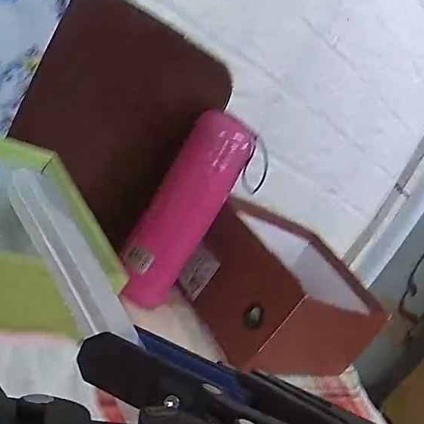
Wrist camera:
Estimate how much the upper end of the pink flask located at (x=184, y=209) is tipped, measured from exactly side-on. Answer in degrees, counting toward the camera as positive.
4
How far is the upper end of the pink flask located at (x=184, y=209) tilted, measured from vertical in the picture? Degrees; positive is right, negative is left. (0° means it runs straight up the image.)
30
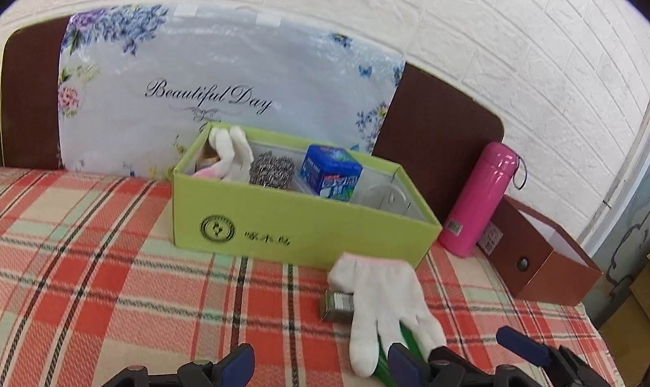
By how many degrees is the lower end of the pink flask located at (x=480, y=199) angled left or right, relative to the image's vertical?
left by 27°
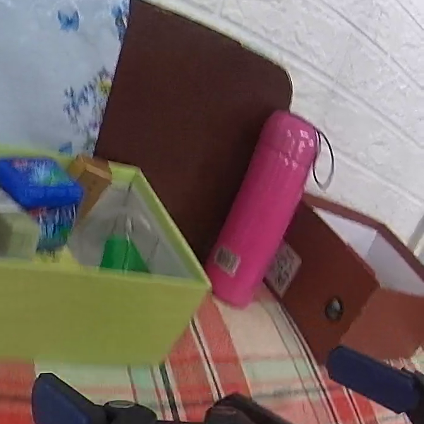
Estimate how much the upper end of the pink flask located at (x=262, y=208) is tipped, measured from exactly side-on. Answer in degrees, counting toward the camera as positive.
4
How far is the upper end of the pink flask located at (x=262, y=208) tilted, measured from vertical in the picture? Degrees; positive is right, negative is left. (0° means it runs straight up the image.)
24
